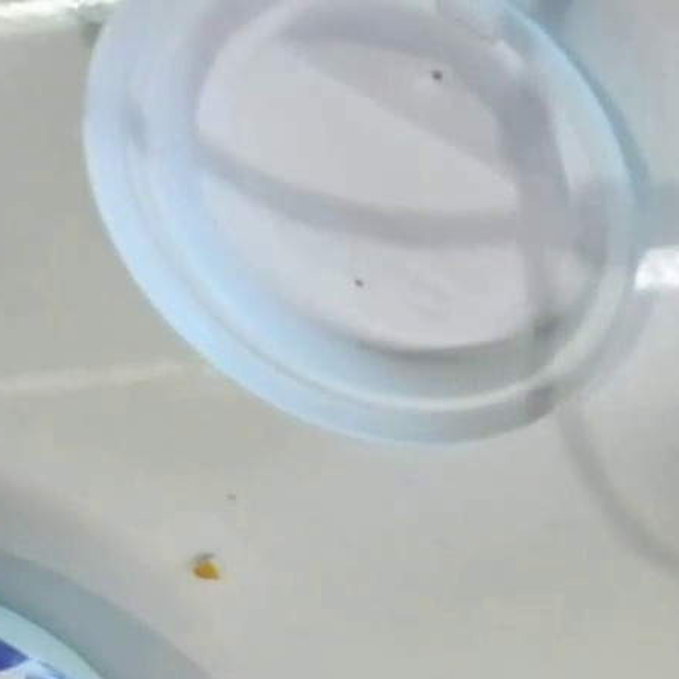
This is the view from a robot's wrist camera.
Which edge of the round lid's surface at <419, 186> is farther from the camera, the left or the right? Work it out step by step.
Normal (right, down, forward): [-0.34, 0.50, -0.79]
Result: The left edge
